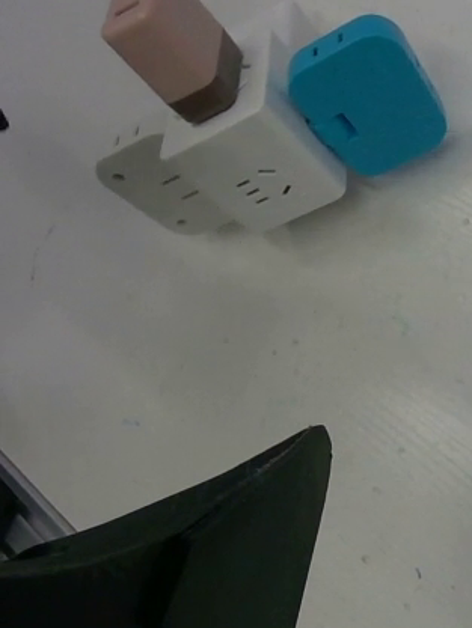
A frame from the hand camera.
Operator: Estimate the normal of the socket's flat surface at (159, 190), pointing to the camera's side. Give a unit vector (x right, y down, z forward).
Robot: [-0.05, 0.84, -0.54]
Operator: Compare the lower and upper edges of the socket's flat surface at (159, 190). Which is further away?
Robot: The lower edge.
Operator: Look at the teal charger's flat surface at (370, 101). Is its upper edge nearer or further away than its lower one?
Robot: Nearer.
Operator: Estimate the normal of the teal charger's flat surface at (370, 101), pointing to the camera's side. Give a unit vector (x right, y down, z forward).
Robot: [-0.05, 0.82, -0.57]
